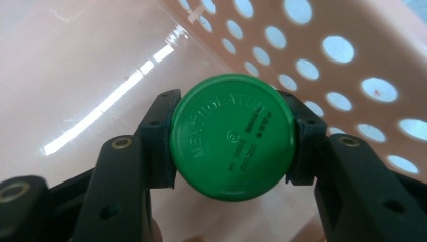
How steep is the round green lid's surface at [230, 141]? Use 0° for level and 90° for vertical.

2 degrees

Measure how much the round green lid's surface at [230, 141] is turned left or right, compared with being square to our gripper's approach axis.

1 degree right

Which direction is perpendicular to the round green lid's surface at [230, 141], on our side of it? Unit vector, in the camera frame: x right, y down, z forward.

(0.02, -0.03, -1.00)

